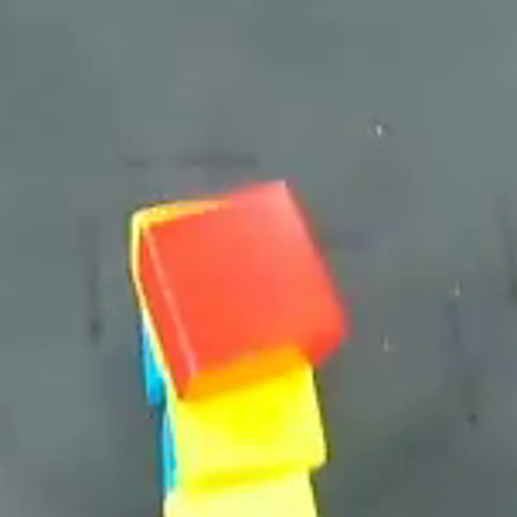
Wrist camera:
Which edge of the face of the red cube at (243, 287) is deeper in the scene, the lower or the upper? the upper edge
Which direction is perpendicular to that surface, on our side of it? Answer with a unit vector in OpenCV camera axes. x=0.13, y=-0.38, z=-0.91
